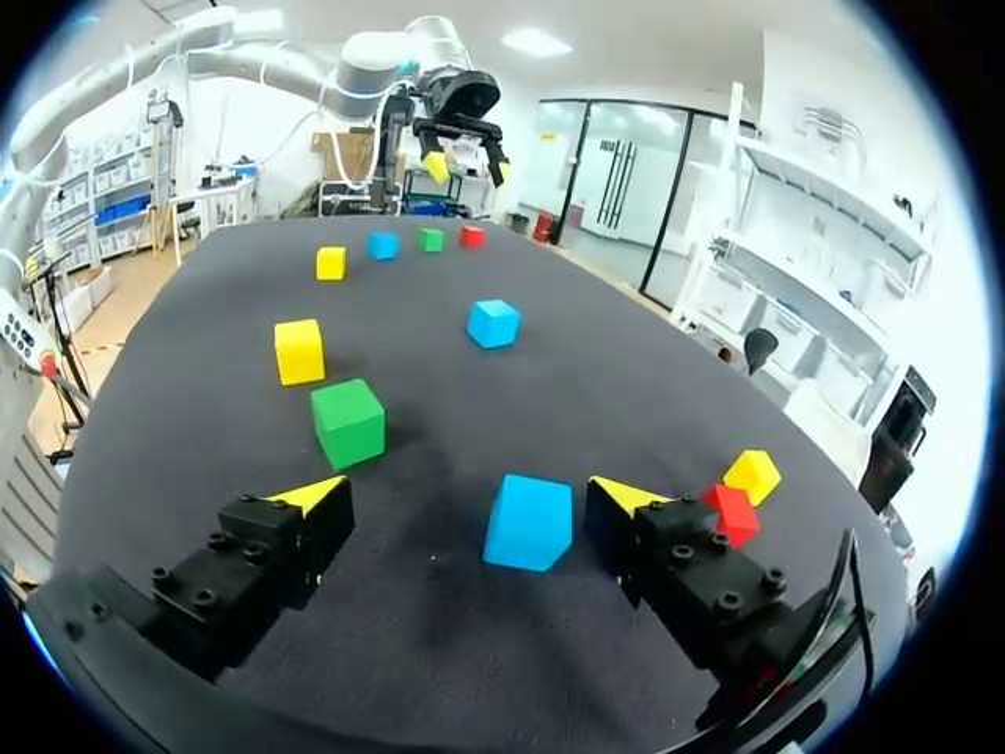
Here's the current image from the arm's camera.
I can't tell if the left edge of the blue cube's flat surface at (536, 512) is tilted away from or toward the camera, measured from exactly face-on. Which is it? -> toward
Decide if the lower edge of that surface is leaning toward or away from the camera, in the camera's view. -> toward
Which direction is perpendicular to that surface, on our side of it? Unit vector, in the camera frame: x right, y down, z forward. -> x=0.20, y=-0.80, z=-0.57
